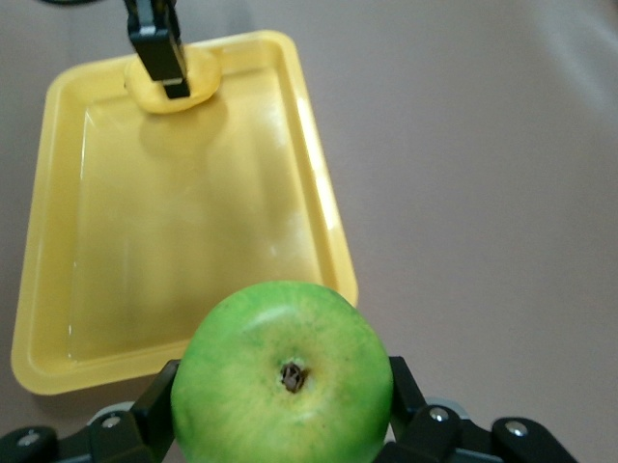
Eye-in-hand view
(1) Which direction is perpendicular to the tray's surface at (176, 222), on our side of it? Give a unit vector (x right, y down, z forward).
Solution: (-0.06, -0.41, -0.91)
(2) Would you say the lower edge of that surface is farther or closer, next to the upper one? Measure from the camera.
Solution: Closer
